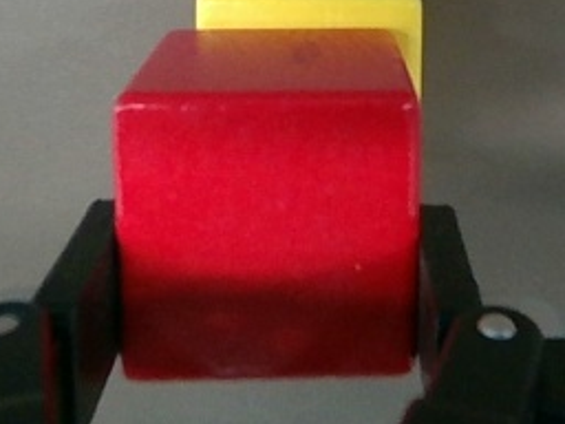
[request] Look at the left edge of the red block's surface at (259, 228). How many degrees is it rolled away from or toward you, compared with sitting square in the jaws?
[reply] 0 degrees
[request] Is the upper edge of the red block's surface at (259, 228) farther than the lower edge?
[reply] No
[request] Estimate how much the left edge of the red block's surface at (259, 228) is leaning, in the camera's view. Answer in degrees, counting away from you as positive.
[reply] 5
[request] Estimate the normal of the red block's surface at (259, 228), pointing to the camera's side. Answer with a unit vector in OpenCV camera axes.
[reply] x=-0.05, y=0.38, z=-0.92
